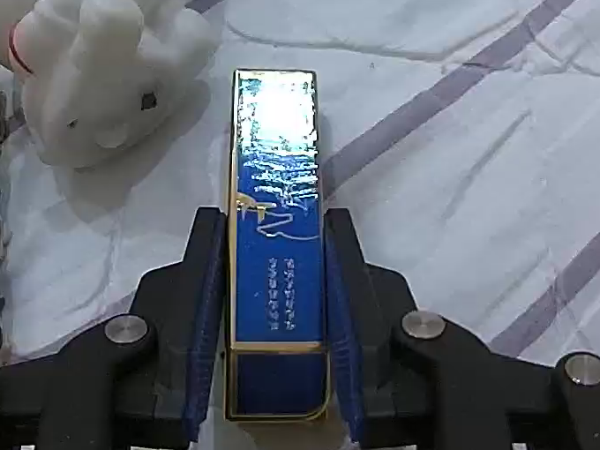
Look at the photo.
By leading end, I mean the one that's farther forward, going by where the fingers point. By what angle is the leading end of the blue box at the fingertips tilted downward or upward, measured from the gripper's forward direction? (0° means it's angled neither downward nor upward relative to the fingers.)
up by 41 degrees
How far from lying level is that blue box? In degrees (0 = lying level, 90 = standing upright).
2 degrees
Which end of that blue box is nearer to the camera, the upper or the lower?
lower
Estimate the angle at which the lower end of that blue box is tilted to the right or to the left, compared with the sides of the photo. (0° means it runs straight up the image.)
right by 1 degree
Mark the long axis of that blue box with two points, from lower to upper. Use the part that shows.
<276, 419> and <273, 69>
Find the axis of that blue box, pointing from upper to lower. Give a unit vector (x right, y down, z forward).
x=0.03, y=0.94, z=-0.34
